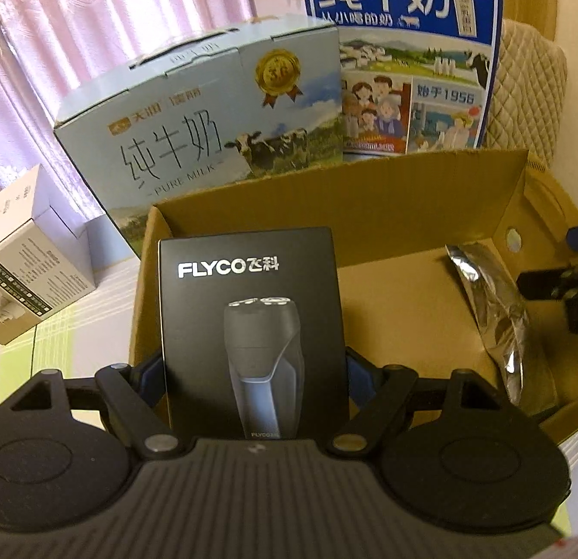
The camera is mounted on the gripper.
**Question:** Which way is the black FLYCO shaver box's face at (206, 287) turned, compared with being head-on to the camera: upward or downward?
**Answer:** Up

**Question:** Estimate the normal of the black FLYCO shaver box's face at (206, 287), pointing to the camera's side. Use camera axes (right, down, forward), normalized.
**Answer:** x=0.11, y=-0.18, z=-0.98

